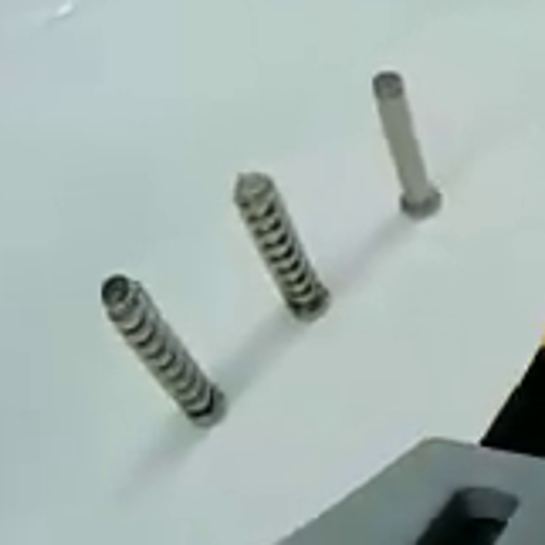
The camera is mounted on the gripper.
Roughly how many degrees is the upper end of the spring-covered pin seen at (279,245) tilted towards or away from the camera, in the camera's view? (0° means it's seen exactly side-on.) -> 43° towards the camera
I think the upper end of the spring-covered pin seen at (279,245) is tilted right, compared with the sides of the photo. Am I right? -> no
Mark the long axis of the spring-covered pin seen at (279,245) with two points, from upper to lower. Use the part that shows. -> (246,172) and (316,316)
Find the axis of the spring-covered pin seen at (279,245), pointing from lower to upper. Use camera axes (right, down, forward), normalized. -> x=-0.33, y=-0.64, z=-0.70
